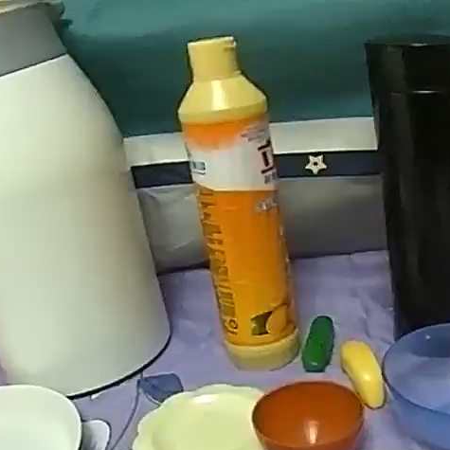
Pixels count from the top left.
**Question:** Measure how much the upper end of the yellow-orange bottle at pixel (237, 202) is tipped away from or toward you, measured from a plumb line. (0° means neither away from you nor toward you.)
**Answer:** Away from me by 3 deg.

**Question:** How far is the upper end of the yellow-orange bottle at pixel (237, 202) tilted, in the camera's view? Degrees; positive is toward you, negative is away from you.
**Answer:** 16

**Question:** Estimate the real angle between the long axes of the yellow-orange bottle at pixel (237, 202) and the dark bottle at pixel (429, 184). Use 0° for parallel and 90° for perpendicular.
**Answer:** 1 deg.

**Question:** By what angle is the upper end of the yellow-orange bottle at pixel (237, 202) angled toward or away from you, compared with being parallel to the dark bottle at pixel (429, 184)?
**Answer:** 0 deg.

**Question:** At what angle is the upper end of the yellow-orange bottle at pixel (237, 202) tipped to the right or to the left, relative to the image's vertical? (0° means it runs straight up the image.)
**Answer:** To the left by 9 deg.

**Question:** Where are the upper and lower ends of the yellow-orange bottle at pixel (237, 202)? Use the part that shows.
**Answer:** (209, 39) and (263, 369)

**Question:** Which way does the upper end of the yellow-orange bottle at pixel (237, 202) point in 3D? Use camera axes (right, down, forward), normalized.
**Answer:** (-0.16, -0.95, -0.28)

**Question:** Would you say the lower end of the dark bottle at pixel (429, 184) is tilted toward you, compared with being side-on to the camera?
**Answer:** No.

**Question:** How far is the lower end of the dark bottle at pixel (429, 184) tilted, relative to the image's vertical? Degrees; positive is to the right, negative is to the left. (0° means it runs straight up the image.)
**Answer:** 3

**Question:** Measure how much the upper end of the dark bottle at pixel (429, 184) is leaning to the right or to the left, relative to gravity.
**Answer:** 0 deg.

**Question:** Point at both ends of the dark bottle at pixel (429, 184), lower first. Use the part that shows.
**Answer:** (434, 336) and (417, 35)

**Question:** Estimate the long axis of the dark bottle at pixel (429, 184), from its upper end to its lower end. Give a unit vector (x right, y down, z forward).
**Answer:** (0.17, 0.94, 0.29)

